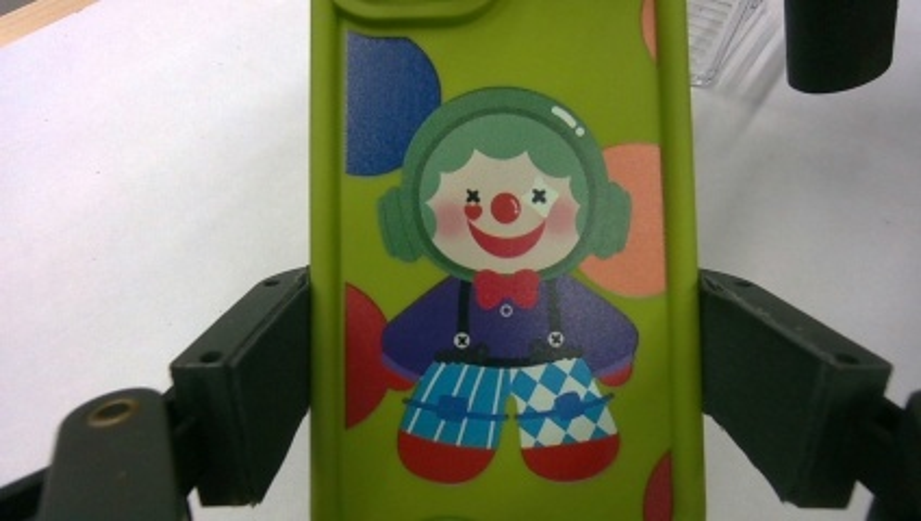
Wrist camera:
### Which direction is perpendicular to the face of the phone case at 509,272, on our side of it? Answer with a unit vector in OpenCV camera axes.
(0.00, -0.05, -1.00)

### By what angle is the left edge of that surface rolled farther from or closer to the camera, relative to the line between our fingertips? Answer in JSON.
{"direction": "none", "degrees": 0}

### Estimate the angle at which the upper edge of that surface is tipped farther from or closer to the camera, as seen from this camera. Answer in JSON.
{"direction": "farther", "degrees": 1}

